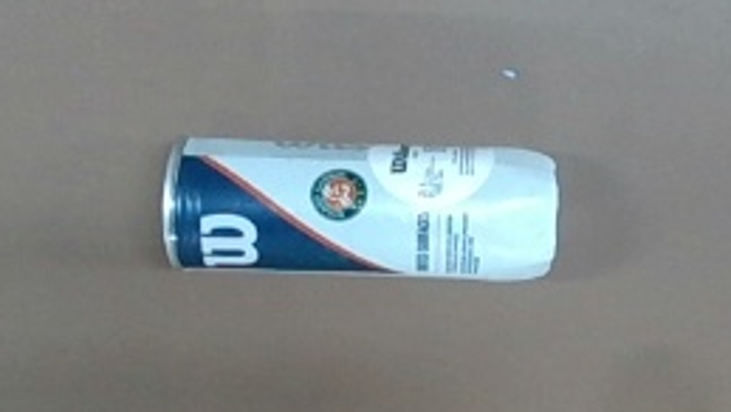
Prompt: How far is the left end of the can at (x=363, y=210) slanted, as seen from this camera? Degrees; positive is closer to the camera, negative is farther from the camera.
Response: -3

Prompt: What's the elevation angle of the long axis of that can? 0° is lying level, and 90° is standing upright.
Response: 2 degrees.

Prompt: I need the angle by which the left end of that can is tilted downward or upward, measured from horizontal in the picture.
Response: 2 degrees up.

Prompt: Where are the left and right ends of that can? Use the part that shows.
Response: (x=164, y=205) and (x=557, y=216)

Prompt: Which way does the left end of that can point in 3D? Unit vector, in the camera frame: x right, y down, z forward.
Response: x=-1.00, y=-0.03, z=0.05

